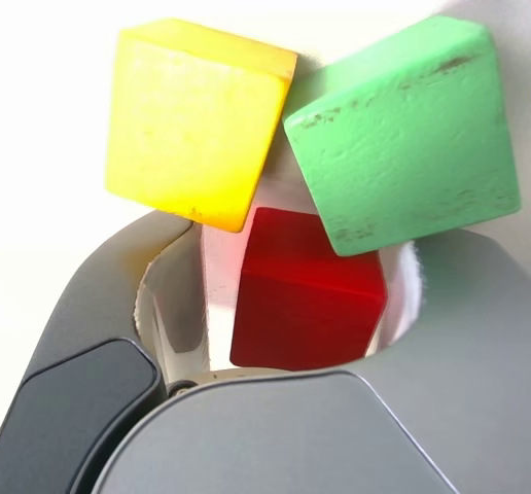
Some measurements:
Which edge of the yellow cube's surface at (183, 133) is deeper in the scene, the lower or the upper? Lower
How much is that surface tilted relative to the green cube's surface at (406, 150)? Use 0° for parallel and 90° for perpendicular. 1 deg
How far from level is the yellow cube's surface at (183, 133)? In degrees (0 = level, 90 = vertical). 2 deg
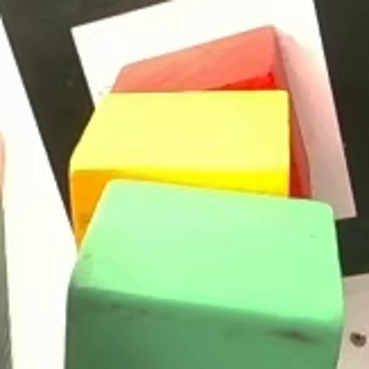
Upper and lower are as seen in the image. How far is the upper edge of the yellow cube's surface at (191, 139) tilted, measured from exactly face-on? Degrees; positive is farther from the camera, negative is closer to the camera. 65
